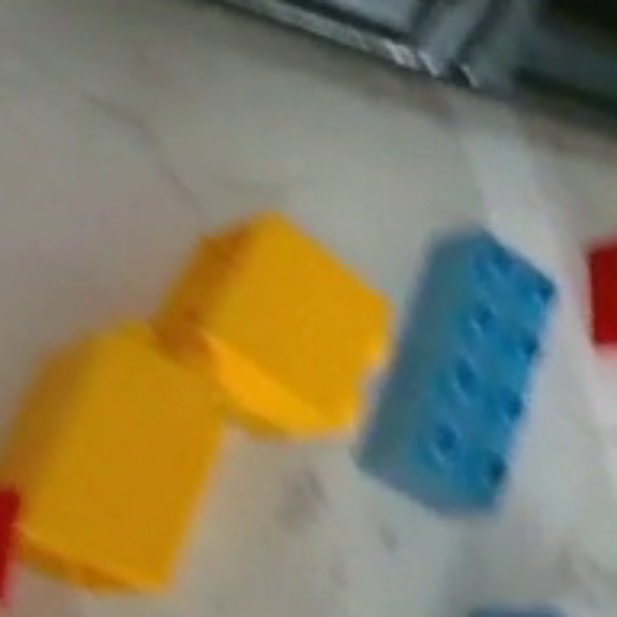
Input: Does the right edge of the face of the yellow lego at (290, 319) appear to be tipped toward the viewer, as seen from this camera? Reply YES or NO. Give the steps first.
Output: Normal (right, down, forward): (0.53, -0.14, -0.83)
Result: NO
